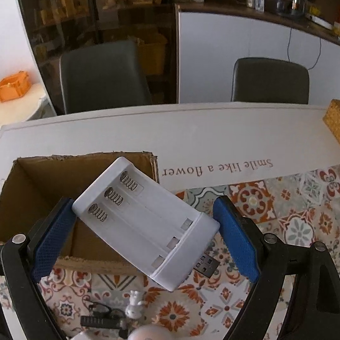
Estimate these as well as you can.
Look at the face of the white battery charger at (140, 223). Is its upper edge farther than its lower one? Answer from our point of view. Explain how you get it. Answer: Normal (right, down, forward): [0.12, -0.47, -0.87]
Result: Yes
